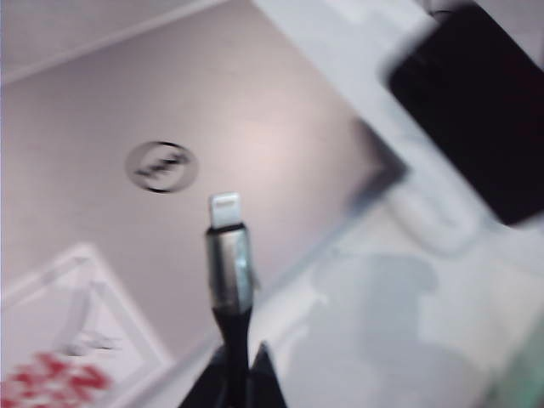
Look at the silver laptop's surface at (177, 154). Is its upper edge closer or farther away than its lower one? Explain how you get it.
Normal (right, down, forward): x=0.23, y=-0.41, z=-0.88
Result: farther away
